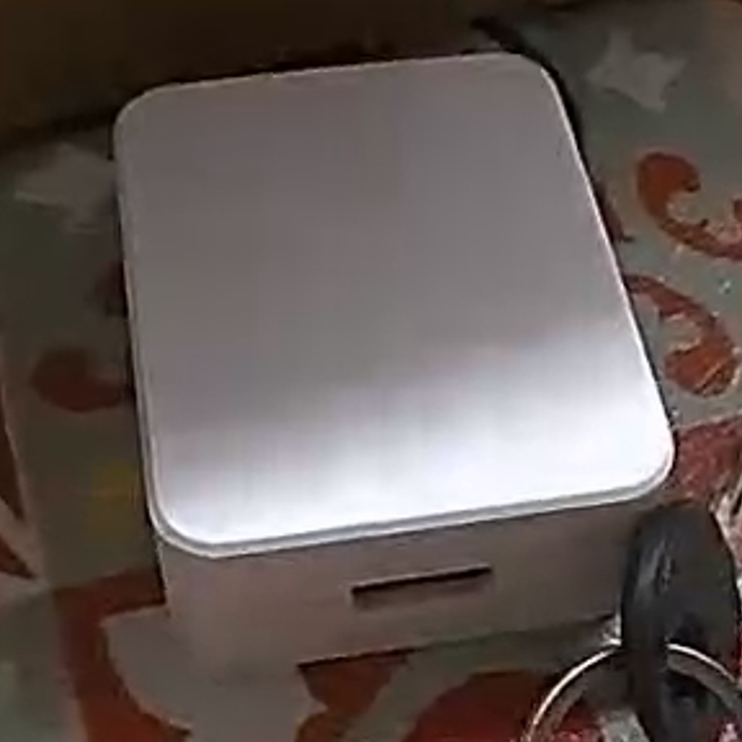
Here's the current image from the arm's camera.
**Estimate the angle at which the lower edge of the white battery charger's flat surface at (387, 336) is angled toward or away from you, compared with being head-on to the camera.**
toward by 37 degrees

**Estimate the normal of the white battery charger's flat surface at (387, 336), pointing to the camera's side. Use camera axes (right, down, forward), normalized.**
x=0.03, y=-0.58, z=-0.81

